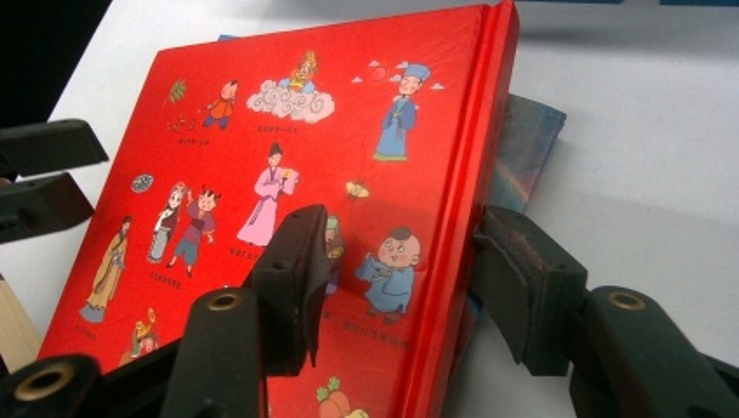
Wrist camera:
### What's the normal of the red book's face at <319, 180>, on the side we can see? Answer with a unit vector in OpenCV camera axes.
[-0.45, -0.27, -0.85]

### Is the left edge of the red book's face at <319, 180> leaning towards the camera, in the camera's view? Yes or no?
No

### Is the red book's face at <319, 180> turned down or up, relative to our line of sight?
Up

